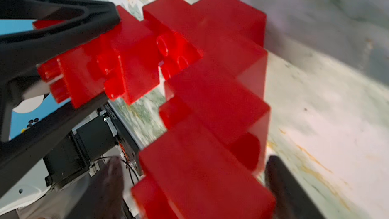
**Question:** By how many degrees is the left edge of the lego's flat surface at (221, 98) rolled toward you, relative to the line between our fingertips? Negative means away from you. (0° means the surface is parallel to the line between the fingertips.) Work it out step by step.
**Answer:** Normal (right, down, forward): (0.05, -0.53, -0.85)
Line between the fingertips: (1.00, 0.00, 0.03)
Result: 1

